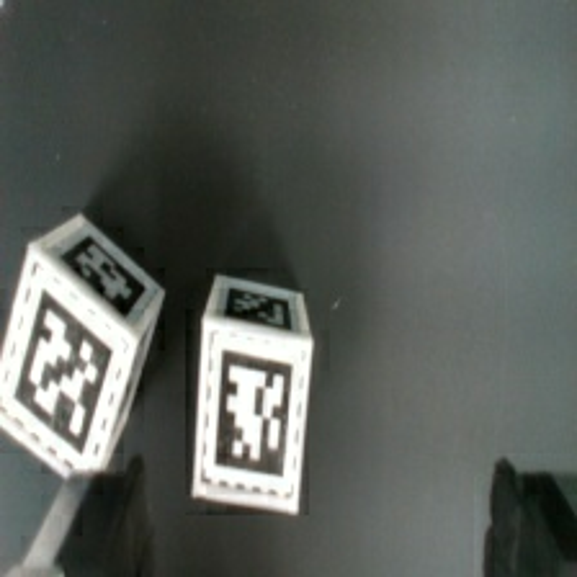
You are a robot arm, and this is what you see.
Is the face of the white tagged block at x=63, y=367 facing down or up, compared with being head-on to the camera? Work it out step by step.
Normal (right, down, forward): (0.07, 0.22, -0.97)
Result: Down.
